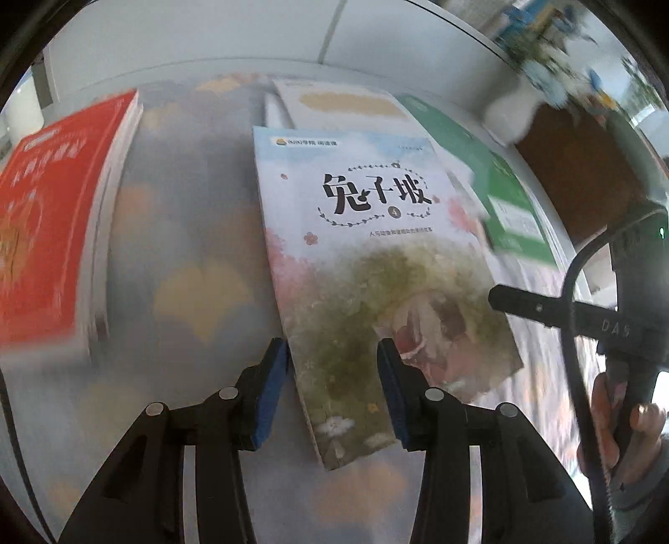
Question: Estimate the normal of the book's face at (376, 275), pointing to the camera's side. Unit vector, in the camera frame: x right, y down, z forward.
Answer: x=0.24, y=-0.36, z=-0.90

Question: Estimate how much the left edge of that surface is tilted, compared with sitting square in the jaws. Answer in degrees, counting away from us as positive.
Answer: -13

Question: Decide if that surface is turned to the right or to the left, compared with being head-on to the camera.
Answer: Right.

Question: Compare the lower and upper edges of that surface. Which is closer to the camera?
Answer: Lower.

